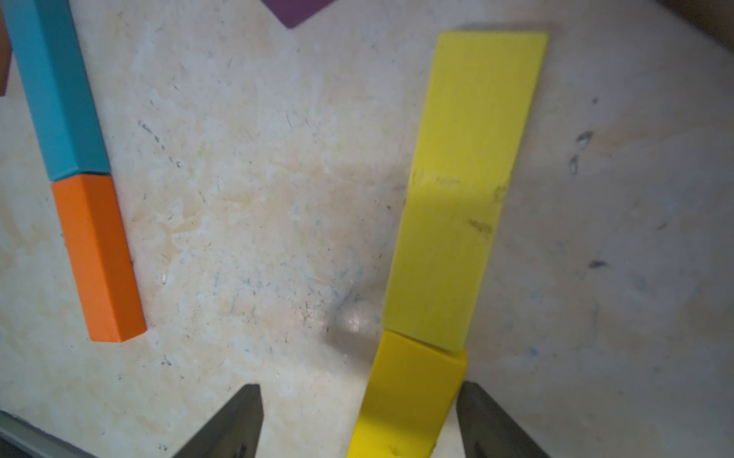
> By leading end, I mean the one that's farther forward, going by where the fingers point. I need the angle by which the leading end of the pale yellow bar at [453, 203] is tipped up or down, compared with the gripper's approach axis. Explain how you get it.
Ends: upper [493, 31]; lower [422, 341]
Axis, lower to upper (right, down, forward): (0.18, -0.97, -0.14)
Fingers: (-0.01, -0.40, 0.92)
Result: 75 degrees up
